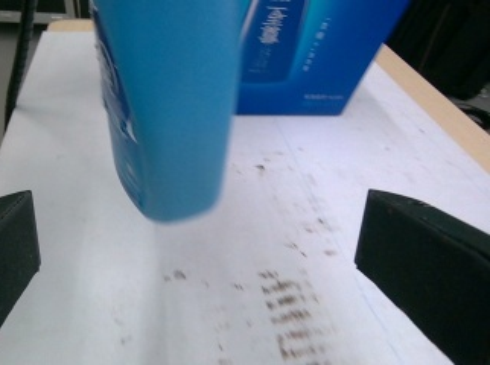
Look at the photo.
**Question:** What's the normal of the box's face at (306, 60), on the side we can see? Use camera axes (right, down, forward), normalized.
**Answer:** (0.24, 0.75, -0.61)

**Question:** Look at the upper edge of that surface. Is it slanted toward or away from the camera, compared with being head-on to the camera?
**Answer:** toward

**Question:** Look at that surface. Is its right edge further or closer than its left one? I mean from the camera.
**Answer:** further

